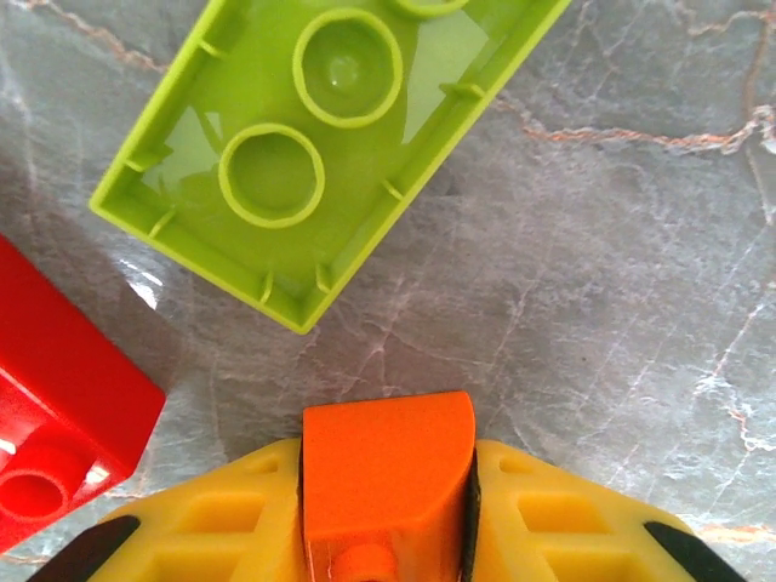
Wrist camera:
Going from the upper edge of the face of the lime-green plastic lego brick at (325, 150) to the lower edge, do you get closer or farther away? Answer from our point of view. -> Farther away
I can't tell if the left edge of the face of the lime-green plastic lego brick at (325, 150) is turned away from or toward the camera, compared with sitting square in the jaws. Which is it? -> Toward
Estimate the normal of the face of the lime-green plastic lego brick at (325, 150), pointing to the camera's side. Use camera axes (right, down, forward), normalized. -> (0.16, 0.42, -0.89)
